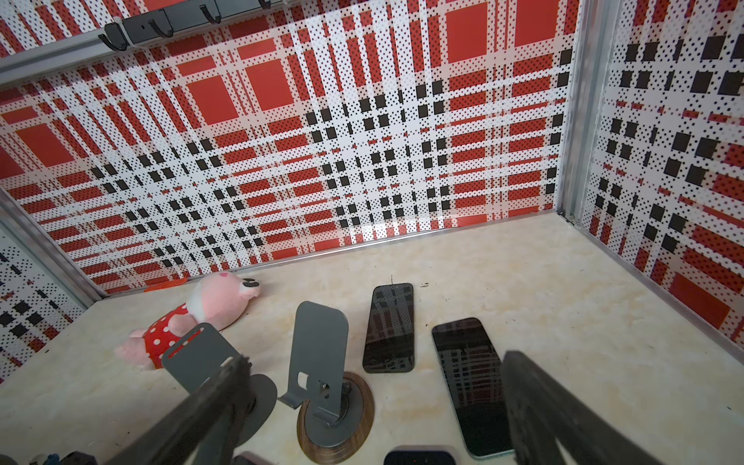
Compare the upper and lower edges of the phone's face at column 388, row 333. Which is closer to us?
the lower edge
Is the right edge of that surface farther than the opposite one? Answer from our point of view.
nope
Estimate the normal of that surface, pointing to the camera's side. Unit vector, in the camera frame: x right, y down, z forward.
(-0.21, -0.83, -0.52)
